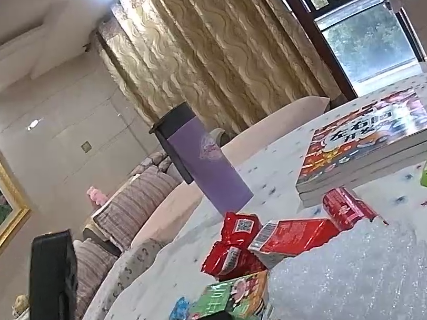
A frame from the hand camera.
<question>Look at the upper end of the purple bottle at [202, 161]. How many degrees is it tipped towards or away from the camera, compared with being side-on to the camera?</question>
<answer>6° towards the camera</answer>
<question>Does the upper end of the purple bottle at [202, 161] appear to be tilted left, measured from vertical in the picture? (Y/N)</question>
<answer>Y</answer>
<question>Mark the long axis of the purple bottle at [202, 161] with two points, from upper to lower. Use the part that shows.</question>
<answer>[167, 112] and [239, 209]</answer>
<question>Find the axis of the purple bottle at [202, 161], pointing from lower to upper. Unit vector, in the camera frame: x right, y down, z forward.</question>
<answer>[-0.61, -0.78, -0.12]</answer>
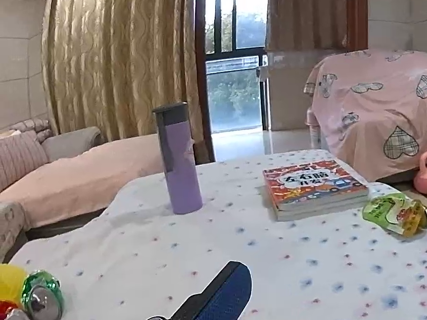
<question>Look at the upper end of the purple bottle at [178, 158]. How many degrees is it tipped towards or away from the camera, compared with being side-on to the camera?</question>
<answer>15° towards the camera</answer>
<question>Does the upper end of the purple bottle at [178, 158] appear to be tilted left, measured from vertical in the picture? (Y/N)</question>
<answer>Y</answer>
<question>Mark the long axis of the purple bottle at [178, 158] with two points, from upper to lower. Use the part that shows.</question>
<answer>[172, 103] and [188, 213]</answer>
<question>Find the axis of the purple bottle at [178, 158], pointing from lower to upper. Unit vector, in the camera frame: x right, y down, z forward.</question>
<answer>[-0.13, -0.95, -0.28]</answer>
